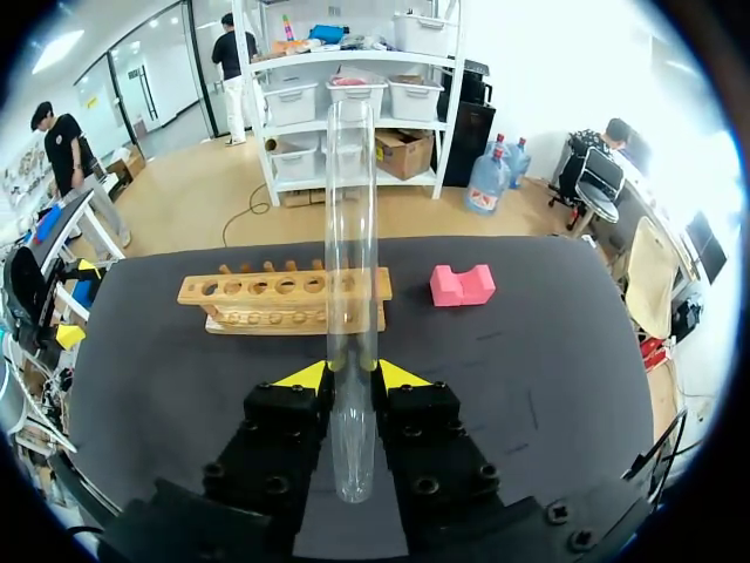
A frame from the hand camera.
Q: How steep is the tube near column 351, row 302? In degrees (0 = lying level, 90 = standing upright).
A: 32°
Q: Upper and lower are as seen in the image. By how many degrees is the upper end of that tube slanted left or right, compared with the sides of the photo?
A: 0°
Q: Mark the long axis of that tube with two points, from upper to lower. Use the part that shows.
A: column 354, row 100 and column 351, row 502
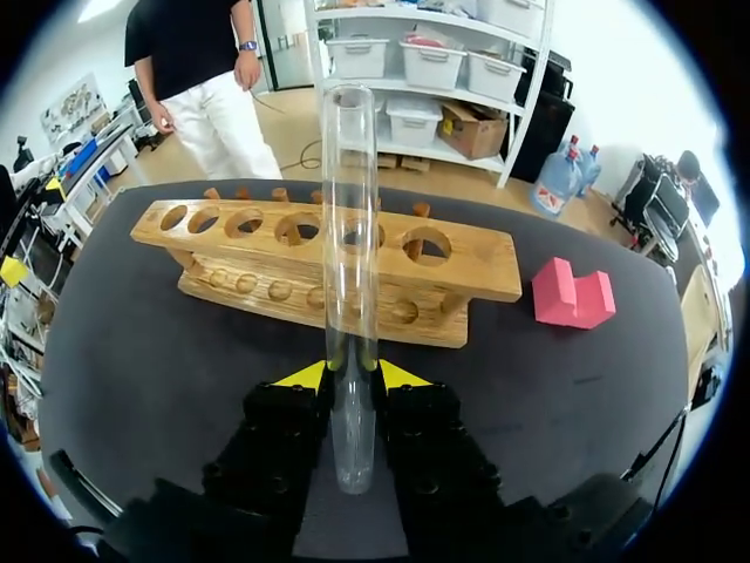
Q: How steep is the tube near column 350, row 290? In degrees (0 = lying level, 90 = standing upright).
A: 35°
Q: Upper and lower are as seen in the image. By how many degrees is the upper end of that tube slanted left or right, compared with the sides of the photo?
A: 0°
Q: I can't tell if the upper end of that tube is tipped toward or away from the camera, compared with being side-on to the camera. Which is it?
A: toward the camera
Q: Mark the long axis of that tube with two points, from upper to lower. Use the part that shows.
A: column 352, row 85 and column 353, row 494
